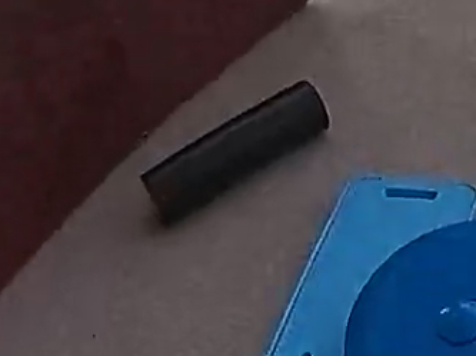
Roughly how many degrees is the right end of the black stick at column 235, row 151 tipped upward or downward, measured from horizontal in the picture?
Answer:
upward by 31 deg
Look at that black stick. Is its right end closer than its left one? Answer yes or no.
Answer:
no
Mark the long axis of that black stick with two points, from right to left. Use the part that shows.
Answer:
column 324, row 100 and column 149, row 206
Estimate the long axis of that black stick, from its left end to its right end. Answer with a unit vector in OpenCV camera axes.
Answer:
[0.85, -0.50, 0.14]
